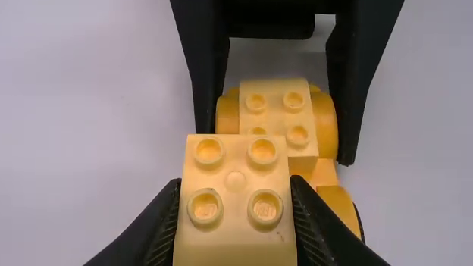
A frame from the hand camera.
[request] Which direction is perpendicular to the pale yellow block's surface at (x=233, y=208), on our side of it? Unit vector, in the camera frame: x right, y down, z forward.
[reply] [-0.06, -0.44, -0.89]
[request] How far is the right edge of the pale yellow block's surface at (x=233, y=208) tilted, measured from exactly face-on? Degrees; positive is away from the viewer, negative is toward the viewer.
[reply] -4
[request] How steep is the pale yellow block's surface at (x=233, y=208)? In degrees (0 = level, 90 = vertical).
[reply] 2 degrees
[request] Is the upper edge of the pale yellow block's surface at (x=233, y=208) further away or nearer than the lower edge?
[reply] Further away
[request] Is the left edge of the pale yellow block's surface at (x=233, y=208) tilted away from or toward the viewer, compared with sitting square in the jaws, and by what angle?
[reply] 3 degrees away from the viewer
